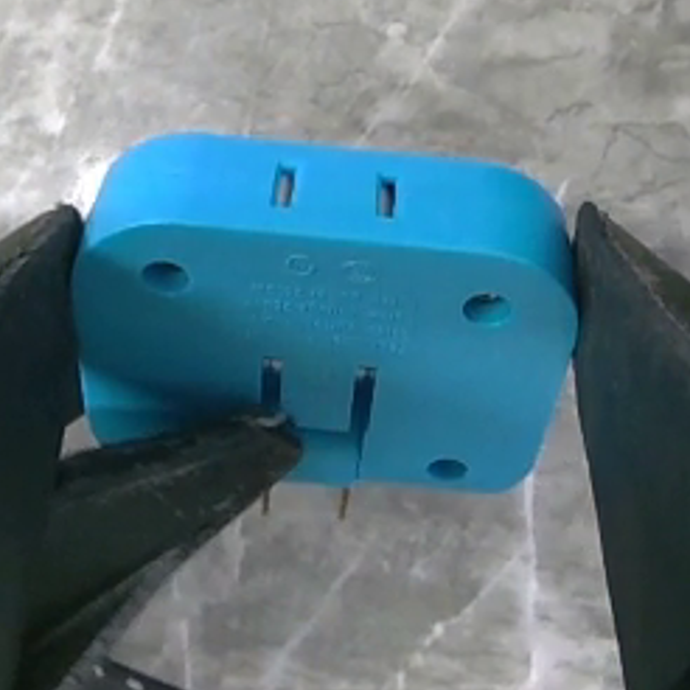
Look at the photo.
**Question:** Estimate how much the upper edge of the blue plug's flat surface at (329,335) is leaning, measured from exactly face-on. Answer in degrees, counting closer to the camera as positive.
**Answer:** 56

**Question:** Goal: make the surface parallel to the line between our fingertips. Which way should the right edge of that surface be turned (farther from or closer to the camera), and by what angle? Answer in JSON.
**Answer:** {"turn": "farther", "degrees": 3}

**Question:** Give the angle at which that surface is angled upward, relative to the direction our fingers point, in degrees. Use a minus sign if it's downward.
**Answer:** 5

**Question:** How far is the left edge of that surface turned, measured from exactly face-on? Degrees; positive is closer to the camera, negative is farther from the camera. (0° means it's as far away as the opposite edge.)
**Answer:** -8

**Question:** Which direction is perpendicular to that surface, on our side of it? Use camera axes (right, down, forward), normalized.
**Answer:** [-0.07, 0.84, -0.54]

